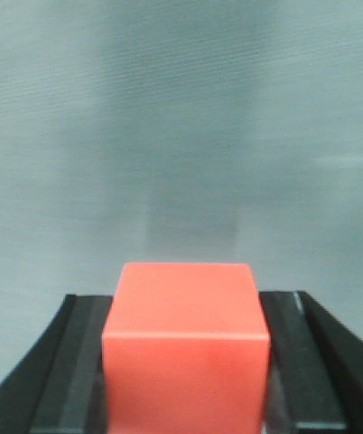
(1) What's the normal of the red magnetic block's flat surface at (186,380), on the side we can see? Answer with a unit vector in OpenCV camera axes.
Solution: (-0.01, 0.38, -0.92)
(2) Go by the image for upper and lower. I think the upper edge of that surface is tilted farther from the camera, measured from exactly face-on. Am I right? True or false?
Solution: False.
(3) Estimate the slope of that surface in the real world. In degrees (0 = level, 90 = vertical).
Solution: 13°.
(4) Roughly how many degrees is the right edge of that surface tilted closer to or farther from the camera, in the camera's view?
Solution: 0°.
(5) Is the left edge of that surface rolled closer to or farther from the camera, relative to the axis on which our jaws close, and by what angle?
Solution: Farther by 1°.
